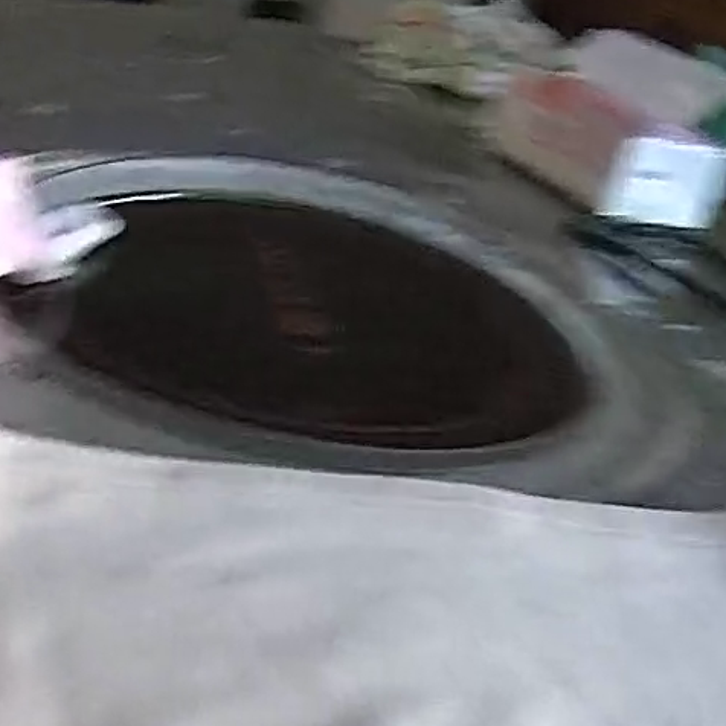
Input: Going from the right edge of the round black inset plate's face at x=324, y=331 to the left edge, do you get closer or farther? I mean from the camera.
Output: closer
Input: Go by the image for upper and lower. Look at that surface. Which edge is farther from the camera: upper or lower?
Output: the upper edge
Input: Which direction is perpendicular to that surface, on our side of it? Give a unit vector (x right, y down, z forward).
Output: x=0.24, y=-0.87, z=-0.43
